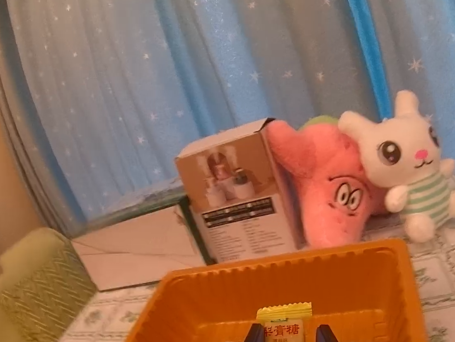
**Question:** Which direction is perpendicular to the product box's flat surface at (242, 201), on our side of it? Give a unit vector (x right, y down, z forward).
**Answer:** (-0.29, 0.29, -0.91)

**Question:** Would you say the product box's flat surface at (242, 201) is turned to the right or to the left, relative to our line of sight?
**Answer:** To the left.

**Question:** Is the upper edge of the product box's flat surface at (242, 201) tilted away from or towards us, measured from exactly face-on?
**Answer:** Towards us.

